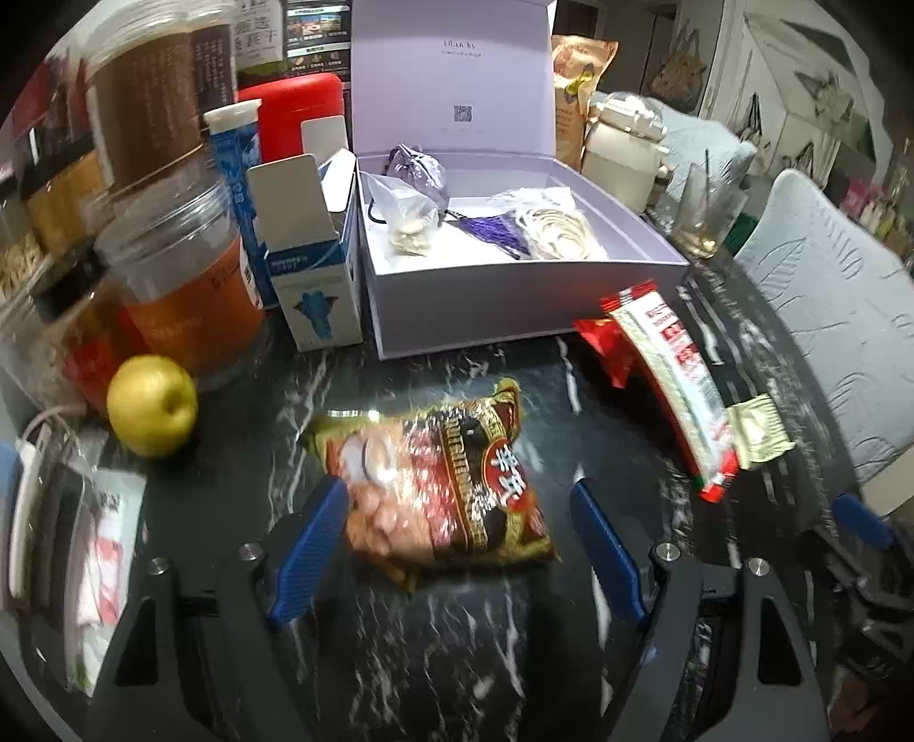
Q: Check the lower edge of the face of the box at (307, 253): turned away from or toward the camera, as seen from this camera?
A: Away
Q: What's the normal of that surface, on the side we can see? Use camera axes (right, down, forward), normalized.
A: (0.23, 0.78, -0.58)
